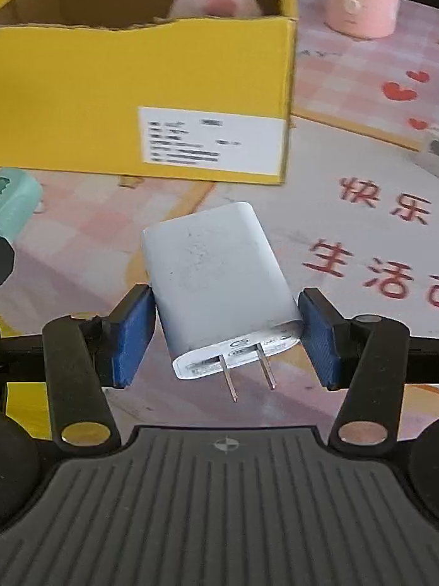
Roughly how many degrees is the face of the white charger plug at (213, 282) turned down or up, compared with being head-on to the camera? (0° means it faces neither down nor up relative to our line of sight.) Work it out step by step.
Normal (right, down, forward): (-0.06, -0.49, -0.87)
Result: 31° up
